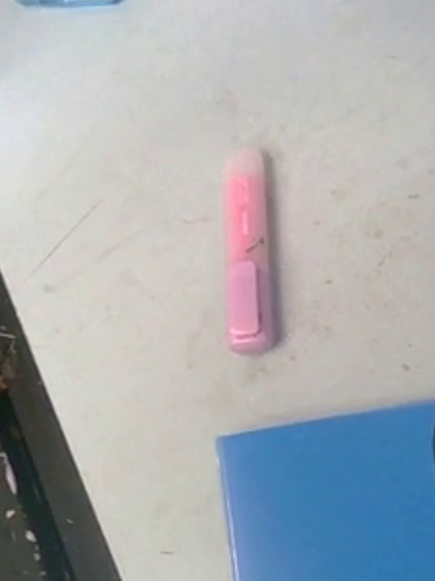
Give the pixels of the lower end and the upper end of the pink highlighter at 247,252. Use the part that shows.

250,352 and 244,151

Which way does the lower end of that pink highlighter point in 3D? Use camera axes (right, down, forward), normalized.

x=0.01, y=0.87, z=-0.49

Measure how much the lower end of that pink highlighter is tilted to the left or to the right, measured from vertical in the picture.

2° to the right.

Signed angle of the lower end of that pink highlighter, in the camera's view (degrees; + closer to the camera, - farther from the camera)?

32

